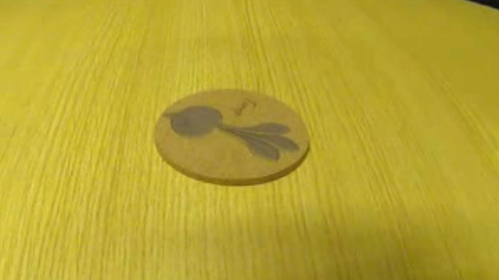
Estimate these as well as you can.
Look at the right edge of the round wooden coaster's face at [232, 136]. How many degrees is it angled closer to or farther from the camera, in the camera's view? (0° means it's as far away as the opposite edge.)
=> 2 degrees farther
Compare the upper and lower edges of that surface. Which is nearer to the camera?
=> lower
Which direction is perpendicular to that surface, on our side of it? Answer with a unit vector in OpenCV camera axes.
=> (0.06, -0.74, -0.67)
